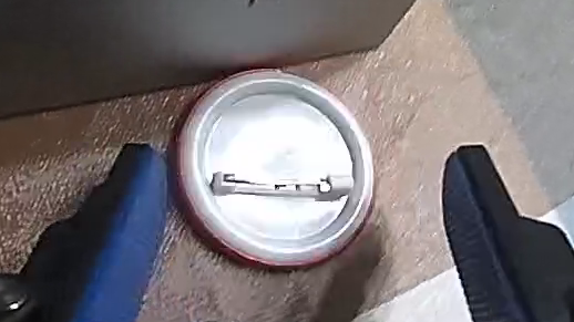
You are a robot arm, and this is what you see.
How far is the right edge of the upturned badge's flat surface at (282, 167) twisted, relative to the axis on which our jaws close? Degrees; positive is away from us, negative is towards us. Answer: 12
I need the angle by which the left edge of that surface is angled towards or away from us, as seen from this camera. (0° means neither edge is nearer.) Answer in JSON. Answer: {"direction": "towards", "degrees": 11}
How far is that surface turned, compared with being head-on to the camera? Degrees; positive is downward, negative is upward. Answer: -15
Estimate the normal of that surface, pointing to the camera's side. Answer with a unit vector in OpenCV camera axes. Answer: [0.19, -0.27, -0.94]
